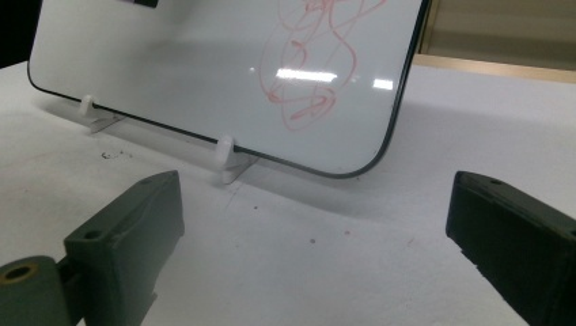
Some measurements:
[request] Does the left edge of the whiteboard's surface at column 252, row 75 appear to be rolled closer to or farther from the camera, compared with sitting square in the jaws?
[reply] Farther.
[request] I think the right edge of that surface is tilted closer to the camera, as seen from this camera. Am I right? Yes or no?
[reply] Yes.
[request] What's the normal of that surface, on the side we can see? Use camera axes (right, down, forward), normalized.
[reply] (-0.40, -0.07, -0.92)
